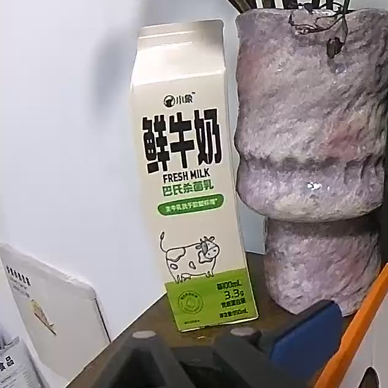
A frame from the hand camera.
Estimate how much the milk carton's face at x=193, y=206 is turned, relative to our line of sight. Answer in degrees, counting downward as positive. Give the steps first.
Normal (right, down, forward): (-0.03, 0.31, -0.95)
Result: 20
